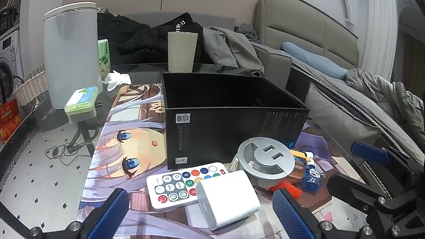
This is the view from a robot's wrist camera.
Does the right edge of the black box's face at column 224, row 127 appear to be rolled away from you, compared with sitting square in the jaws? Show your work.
Normal (right, down, forward): x=0.30, y=0.50, z=-0.81
Line between the fingertips: x=1.00, y=0.01, z=0.08
Result: yep
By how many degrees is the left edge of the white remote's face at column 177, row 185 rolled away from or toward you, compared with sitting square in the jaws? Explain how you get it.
Normal (right, down, forward): x=0.14, y=-0.85, z=-0.51
Line between the fingertips: x=1.00, y=0.01, z=0.08
Result: toward by 5 degrees
